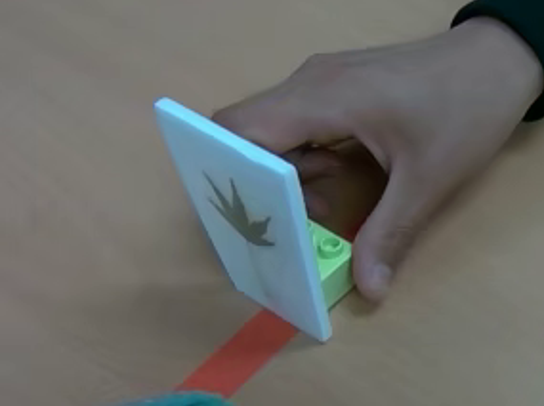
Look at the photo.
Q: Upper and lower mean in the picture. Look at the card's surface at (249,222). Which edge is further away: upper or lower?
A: the lower edge
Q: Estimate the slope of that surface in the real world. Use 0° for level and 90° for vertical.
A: 85 degrees
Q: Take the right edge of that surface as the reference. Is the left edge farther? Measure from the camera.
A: yes
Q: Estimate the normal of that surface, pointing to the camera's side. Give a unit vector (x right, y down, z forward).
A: (-0.69, 0.58, -0.43)
